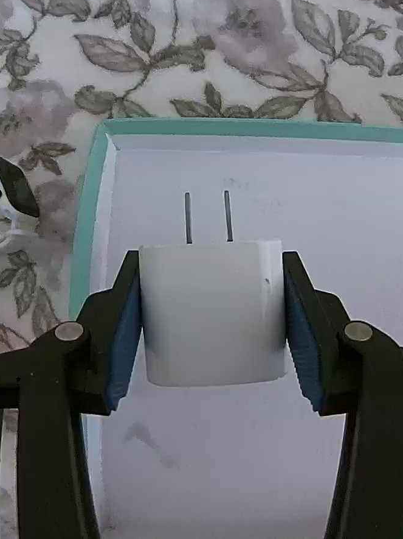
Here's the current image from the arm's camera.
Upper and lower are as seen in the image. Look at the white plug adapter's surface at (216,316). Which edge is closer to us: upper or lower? upper
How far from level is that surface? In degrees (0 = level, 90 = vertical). 16 deg
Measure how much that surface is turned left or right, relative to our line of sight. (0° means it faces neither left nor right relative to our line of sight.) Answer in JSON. {"direction": "left", "degrees": 2}
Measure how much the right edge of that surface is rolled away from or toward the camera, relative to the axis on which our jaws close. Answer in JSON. {"direction": "toward", "degrees": 3}
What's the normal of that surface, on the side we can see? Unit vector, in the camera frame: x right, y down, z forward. (-0.07, 0.17, -0.98)
